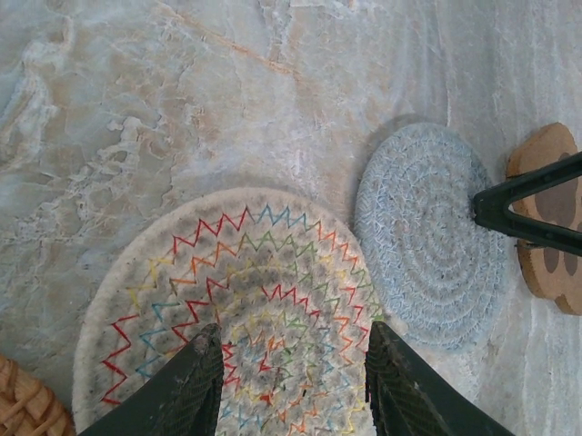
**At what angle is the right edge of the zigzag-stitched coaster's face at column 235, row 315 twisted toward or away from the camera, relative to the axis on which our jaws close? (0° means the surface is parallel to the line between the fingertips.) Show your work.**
Normal (right, down, forward): [0.52, -0.10, -0.85]
Line between the fingertips: [1.00, -0.01, -0.01]
Result: 32 degrees away from the camera.

